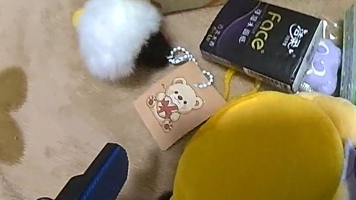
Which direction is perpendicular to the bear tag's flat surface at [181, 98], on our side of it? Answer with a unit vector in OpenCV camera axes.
x=-0.15, y=-0.28, z=-0.95
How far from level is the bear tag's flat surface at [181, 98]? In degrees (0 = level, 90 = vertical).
4 deg.
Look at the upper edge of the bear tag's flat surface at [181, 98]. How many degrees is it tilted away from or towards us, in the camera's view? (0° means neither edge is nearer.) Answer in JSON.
{"direction": "away", "degrees": 17}
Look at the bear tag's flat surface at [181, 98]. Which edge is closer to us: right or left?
Right.
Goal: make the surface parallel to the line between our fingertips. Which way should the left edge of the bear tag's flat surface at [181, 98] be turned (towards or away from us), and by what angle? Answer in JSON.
{"turn": "away", "degrees": 3}
